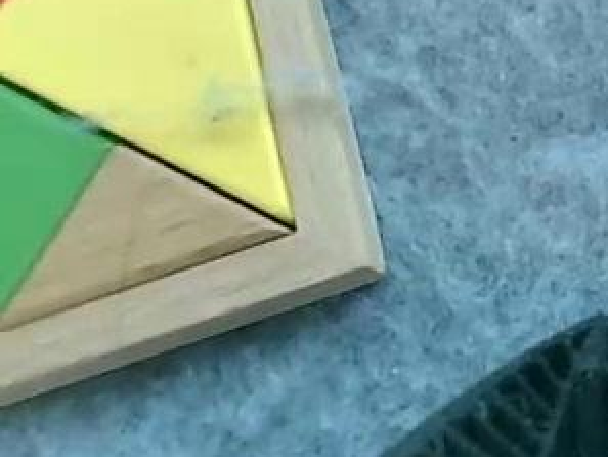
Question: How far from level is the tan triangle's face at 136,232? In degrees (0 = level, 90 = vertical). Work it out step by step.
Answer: Normal (right, down, forward): [-0.40, -0.23, -0.89]
Up: [-0.42, -0.23, -0.88]
Result: 1 degree

